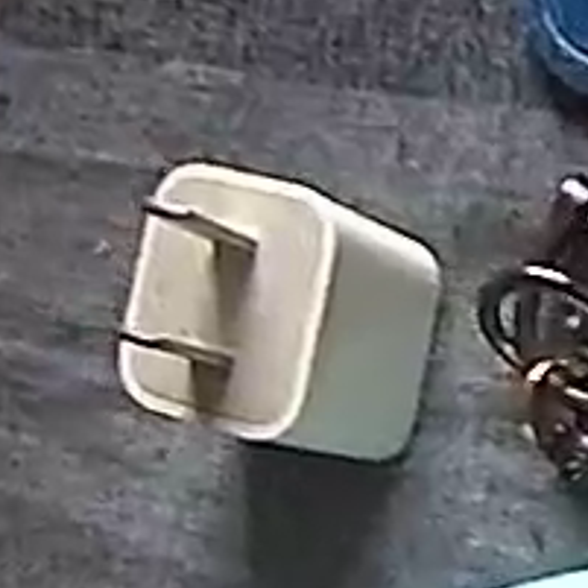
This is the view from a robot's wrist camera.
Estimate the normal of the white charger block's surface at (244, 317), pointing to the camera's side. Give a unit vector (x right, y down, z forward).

[-0.48, -0.17, -0.86]

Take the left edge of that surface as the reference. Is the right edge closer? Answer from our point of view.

Yes.

